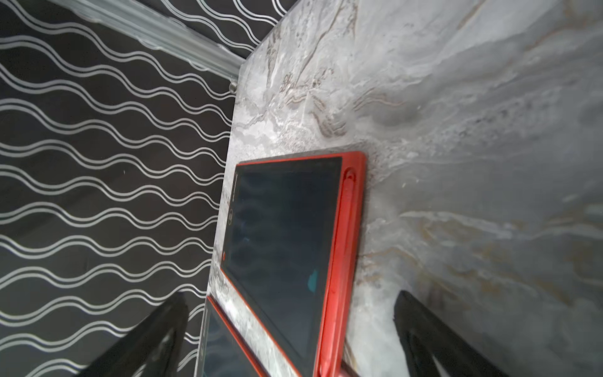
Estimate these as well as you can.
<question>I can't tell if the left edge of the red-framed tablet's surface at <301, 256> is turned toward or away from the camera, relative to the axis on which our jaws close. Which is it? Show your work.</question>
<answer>Normal (right, down, forward): x=-0.79, y=-0.15, z=-0.59
Line between the fingertips: x=1.00, y=0.01, z=0.03
Result: away from the camera</answer>
